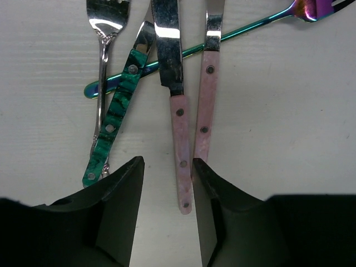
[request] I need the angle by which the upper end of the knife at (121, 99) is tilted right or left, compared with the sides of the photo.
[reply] 22 deg right.
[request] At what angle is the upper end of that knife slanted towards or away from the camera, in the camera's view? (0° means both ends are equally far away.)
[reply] 17 deg towards.
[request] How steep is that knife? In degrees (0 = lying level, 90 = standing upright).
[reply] 2 deg.
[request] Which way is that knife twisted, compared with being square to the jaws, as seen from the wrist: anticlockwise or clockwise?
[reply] Clockwise.
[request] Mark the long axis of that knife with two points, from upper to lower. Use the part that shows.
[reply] (158, 7) and (87, 187)
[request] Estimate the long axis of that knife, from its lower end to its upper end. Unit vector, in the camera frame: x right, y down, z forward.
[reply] [0.43, -0.85, -0.29]
